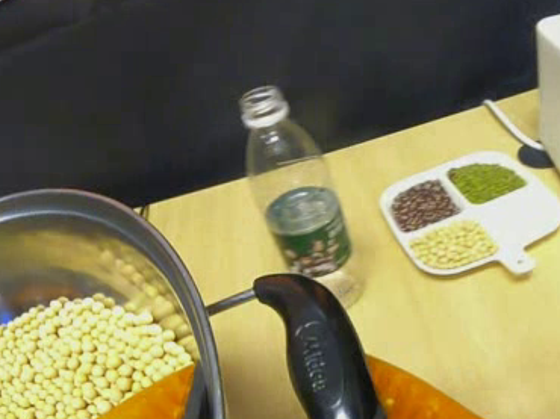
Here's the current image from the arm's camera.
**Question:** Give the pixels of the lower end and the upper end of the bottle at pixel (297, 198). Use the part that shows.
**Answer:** (344, 306) and (251, 90)

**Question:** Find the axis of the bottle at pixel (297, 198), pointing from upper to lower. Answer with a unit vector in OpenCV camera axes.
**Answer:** (0.33, 0.83, 0.45)

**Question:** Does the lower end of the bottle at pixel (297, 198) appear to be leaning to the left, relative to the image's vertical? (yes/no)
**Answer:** No.

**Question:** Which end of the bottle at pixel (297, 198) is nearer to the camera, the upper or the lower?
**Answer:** Upper.

